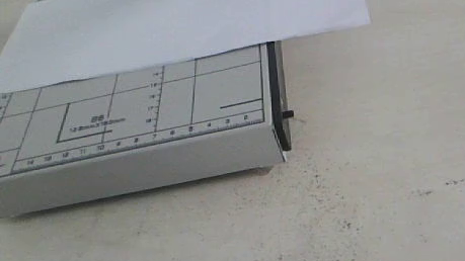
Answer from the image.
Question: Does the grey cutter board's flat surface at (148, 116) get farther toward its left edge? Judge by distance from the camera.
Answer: yep

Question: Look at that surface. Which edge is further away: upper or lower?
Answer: upper

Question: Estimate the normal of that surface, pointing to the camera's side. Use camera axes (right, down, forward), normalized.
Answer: (-0.31, -0.67, -0.67)

